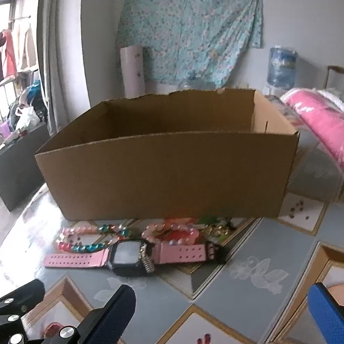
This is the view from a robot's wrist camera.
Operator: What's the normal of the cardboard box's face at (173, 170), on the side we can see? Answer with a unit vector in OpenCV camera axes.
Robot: (-0.15, 0.55, -0.82)
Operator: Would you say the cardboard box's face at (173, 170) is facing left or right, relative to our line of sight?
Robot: Left.
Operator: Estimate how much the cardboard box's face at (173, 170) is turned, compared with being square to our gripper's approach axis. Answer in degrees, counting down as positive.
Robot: 34
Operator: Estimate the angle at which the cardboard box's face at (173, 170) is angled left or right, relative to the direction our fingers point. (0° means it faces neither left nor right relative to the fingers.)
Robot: Right by 2°.
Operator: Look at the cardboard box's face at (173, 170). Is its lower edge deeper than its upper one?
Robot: Yes.
